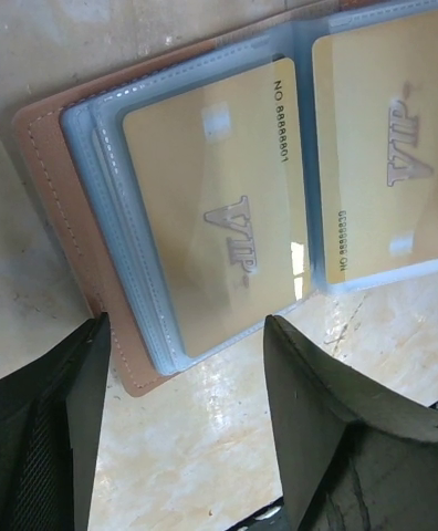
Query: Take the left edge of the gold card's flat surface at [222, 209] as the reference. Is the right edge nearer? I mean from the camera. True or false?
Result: false
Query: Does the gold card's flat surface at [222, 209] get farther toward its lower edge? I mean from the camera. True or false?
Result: true
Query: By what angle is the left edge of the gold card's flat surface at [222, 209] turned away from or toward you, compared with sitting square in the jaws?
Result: toward by 24 degrees
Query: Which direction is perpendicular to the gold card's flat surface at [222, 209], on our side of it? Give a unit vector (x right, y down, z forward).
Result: [0.47, 0.41, -0.78]
